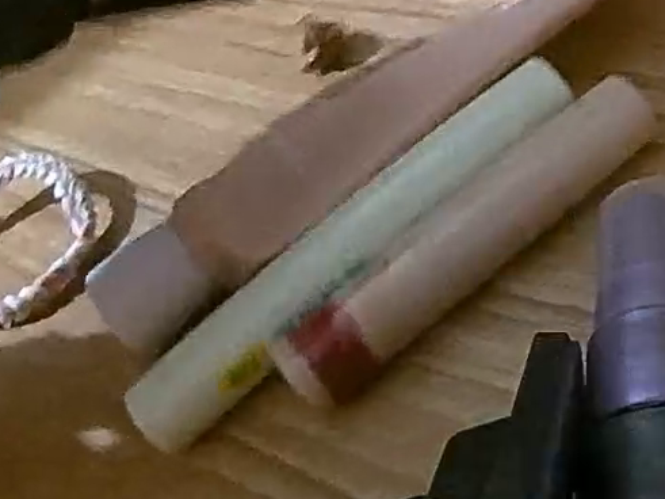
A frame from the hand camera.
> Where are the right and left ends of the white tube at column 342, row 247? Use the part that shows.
column 554, row 70 and column 139, row 429
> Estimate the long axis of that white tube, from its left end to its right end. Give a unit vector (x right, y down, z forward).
(0.76, -0.64, -0.01)
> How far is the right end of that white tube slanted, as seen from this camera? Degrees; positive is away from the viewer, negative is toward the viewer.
0
